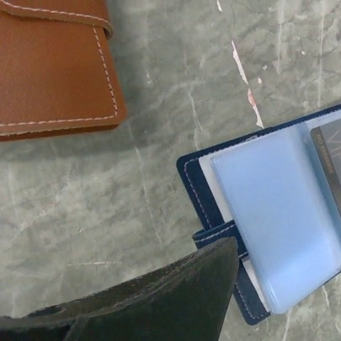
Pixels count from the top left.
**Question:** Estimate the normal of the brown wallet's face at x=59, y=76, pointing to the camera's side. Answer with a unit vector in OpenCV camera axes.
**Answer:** [0.16, -0.06, -0.98]

